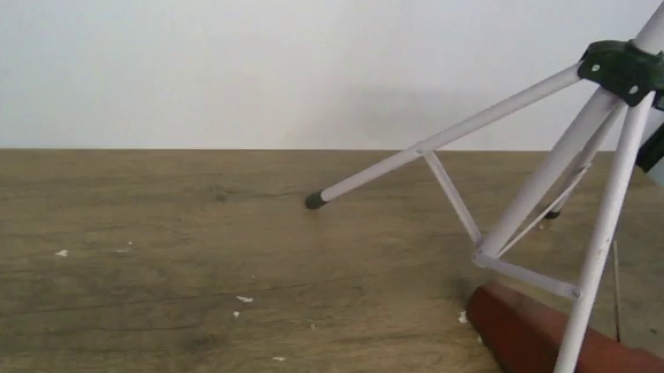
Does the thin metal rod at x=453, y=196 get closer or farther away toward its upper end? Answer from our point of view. closer
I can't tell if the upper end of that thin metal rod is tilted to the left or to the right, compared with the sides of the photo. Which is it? left
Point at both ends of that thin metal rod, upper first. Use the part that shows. x=427, y=151 and x=480, y=242
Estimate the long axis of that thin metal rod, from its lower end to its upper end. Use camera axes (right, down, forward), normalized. [-0.55, -0.77, -0.31]
